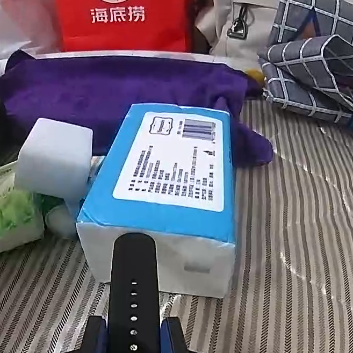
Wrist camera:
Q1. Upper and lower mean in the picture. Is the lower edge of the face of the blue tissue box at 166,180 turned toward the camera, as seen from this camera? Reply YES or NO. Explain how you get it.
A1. Normal (right, down, forward): (0.05, -0.80, -0.60)
Result: YES

